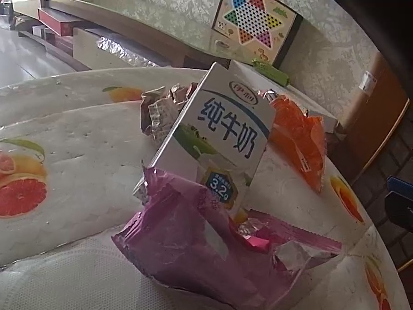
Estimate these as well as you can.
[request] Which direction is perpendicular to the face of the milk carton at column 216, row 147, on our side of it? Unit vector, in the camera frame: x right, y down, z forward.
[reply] [0.45, -0.36, -0.82]
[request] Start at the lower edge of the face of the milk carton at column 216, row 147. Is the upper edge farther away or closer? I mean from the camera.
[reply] farther away
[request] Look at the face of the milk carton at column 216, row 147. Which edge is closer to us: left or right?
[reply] left
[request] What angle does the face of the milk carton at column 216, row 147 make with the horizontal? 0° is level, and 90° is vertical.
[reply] 28 degrees
